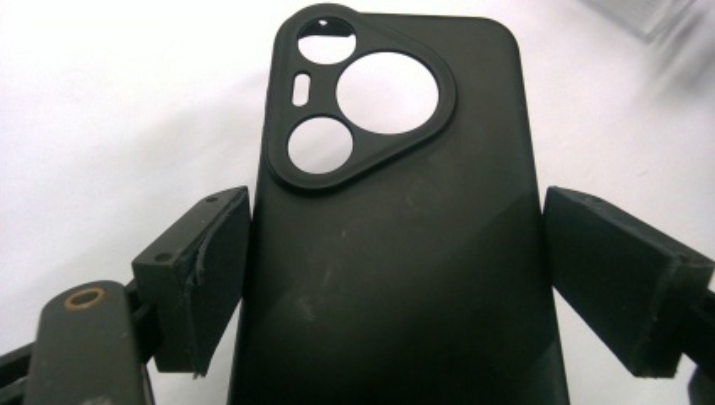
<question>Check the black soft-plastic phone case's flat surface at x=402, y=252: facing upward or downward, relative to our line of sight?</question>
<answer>Upward.</answer>
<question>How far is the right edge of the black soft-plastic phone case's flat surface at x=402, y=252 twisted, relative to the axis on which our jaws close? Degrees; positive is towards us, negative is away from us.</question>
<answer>-1</answer>
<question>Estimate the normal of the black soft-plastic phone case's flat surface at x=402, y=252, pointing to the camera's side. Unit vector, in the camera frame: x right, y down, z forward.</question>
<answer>(0.02, -0.28, -0.96)</answer>
